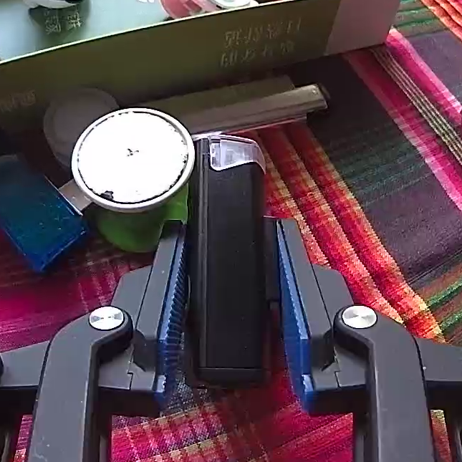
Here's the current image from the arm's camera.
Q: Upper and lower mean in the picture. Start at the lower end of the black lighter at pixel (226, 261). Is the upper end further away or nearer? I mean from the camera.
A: further away
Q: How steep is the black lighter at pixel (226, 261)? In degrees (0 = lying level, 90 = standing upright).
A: 3 degrees
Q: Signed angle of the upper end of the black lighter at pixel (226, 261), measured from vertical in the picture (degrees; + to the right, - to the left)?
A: -1
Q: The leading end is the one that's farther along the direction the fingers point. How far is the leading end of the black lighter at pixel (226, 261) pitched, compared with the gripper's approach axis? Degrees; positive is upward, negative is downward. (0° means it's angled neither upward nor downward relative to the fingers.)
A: 38
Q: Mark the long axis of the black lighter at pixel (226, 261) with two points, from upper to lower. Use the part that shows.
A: (223, 135) and (230, 386)
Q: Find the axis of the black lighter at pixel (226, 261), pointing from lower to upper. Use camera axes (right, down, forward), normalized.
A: x=-0.03, y=-0.92, z=0.38
